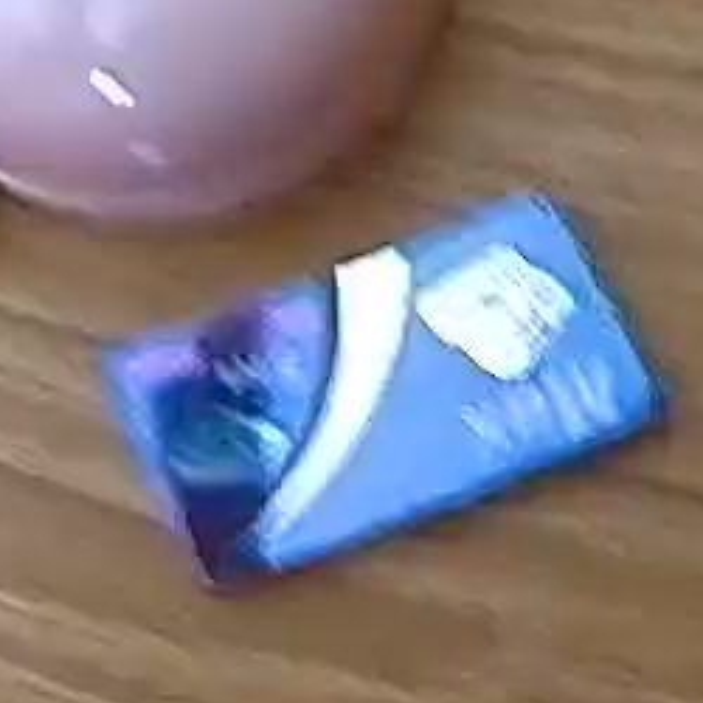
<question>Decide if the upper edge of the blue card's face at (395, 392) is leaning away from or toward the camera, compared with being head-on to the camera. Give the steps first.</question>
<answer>Normal (right, down, forward): [-0.14, -0.18, -0.97]
Result: Away from the camera</answer>
